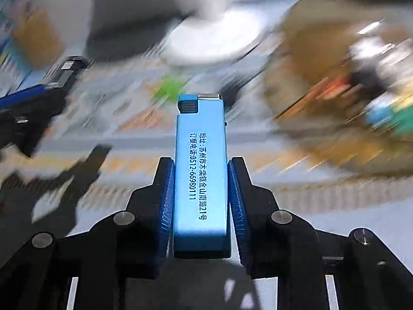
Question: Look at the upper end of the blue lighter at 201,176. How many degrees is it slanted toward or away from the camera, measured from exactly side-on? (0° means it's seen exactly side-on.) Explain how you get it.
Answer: Ends: upper 202,94; lower 201,258
Axis, lower to upper (right, down, forward): x=-0.01, y=-0.88, z=0.48
Result: Away from the camera by 27°.

